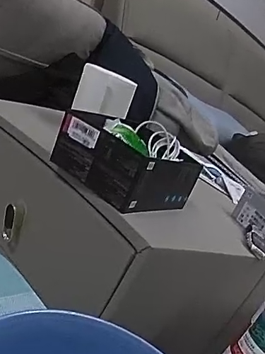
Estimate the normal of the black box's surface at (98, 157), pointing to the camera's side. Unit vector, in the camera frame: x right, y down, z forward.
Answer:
x=-0.49, y=0.01, z=-0.87
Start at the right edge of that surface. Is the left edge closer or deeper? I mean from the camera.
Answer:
Deeper.
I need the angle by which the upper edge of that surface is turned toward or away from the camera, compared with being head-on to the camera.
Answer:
0 degrees.
